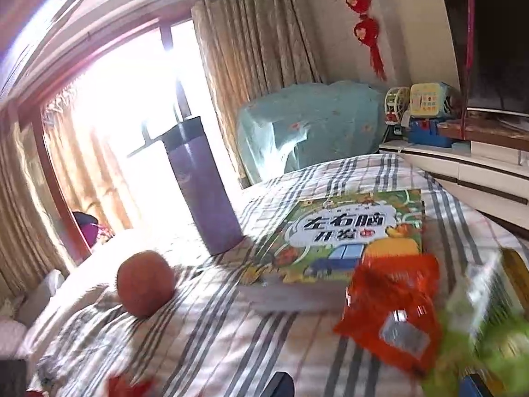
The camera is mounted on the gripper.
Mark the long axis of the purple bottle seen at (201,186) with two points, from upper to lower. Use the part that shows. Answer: (179,122) and (228,249)
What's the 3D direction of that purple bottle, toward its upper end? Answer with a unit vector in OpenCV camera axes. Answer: x=-0.35, y=-0.92, z=-0.18
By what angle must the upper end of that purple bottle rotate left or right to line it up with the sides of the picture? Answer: Turn it right by 21 degrees.
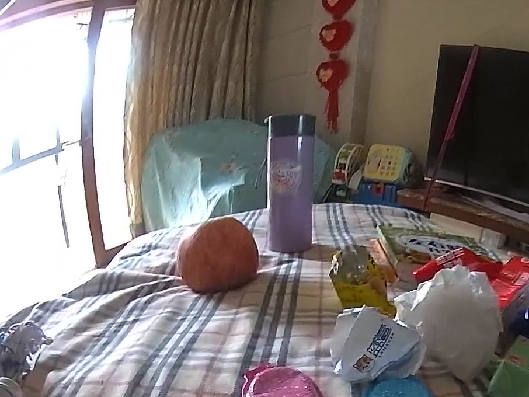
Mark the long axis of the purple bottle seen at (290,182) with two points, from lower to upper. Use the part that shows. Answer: (290,252) and (293,114)
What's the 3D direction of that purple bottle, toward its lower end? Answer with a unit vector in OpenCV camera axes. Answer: x=0.04, y=0.98, z=0.20
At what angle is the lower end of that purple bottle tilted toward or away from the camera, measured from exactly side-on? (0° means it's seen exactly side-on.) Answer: Away from the camera by 10 degrees.
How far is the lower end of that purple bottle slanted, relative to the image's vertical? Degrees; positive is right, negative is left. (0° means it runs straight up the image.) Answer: -1
